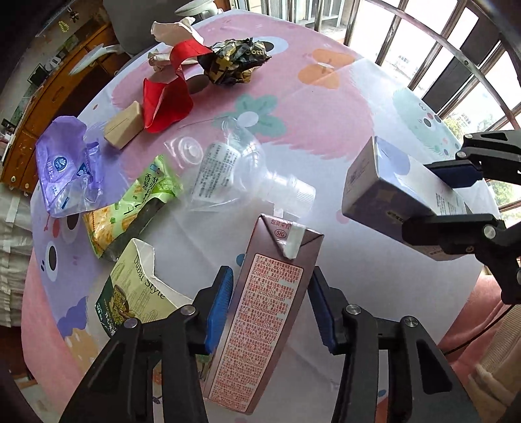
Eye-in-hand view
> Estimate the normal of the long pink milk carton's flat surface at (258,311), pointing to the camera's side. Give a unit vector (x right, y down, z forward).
[-0.08, -0.25, -0.97]
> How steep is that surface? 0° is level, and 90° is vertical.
2 deg
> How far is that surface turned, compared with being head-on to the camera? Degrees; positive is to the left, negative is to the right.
6
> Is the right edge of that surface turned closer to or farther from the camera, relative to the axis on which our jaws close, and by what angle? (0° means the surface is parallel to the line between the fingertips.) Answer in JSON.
{"direction": "closer", "degrees": 3}
